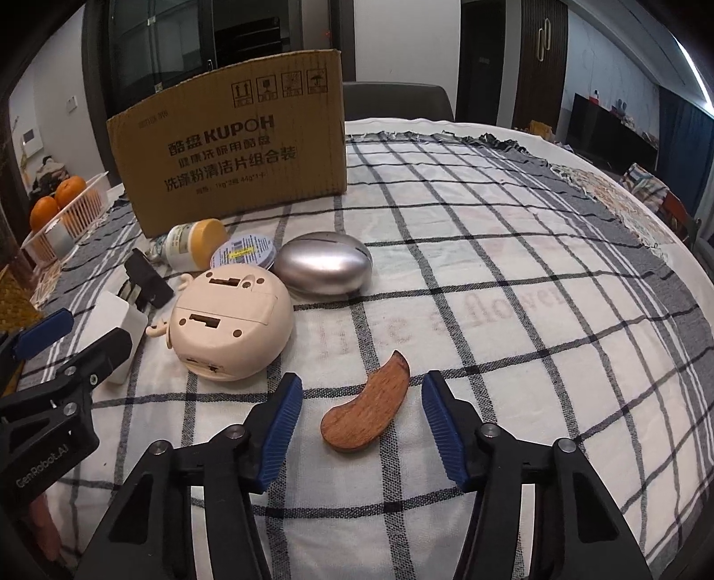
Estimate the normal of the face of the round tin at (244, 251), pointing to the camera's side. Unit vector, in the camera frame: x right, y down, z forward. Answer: (-0.04, -0.70, -0.71)
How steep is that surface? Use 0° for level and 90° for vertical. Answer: 0°
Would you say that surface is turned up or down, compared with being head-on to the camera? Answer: up
